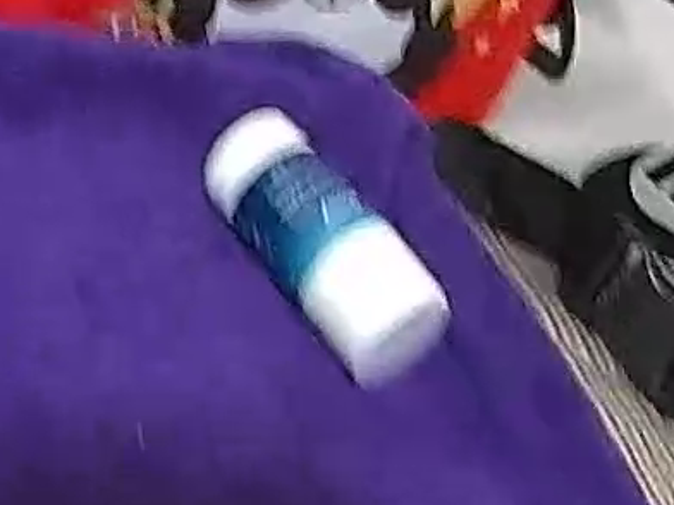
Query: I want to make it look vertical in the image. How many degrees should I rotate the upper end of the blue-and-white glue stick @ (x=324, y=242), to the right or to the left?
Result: turn it right by 38°
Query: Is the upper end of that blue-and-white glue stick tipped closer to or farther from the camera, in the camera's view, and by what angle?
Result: farther by 24°
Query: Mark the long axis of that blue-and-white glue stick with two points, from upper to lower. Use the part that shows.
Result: (x=228, y=127) and (x=413, y=362)
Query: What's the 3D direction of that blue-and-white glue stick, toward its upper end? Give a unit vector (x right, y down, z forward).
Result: (-0.58, -0.71, 0.39)
